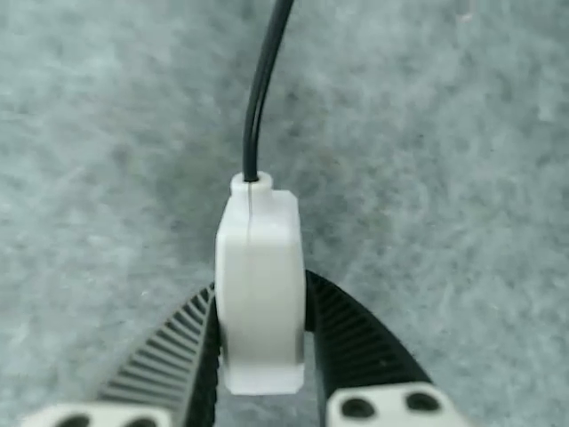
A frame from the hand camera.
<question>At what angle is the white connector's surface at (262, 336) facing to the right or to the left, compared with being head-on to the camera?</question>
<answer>3° left</answer>
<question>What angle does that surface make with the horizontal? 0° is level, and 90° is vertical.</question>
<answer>12°</answer>
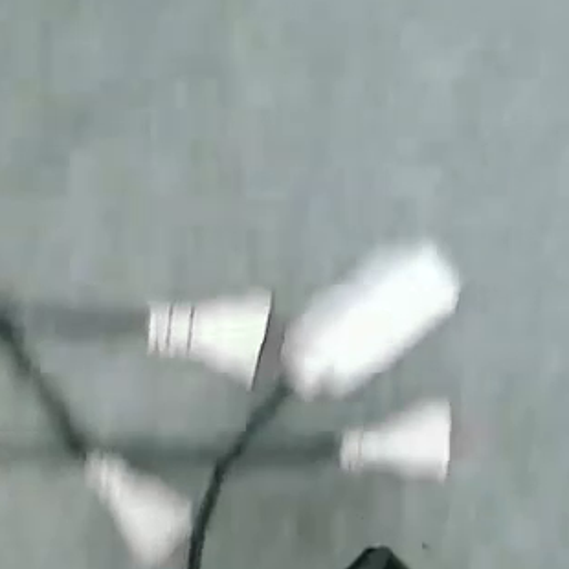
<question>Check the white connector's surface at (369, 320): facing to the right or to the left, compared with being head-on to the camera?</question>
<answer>right</answer>
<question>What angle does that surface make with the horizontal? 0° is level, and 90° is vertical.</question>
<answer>0°</answer>
